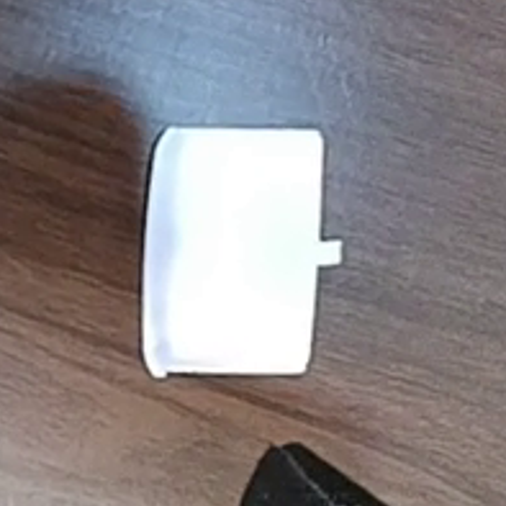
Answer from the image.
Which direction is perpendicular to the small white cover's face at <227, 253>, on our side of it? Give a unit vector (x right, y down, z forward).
x=0.19, y=0.11, z=-0.98
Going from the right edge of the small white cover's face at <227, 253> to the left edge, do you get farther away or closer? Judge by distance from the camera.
closer
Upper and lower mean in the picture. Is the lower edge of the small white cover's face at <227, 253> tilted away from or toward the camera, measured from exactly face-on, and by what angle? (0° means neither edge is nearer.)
7° away from the camera
